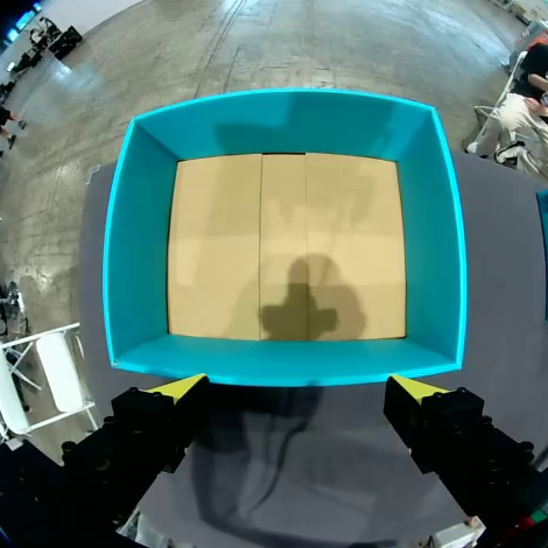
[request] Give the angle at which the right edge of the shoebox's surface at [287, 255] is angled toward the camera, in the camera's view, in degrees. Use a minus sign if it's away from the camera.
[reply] 2
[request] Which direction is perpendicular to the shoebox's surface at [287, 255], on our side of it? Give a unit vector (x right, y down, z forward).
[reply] x=-0.09, y=-0.04, z=-1.00
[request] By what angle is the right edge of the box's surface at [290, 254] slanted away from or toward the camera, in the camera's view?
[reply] toward the camera by 1 degree
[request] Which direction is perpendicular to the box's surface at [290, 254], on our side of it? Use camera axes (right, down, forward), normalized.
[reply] x=-0.09, y=-0.04, z=-1.00
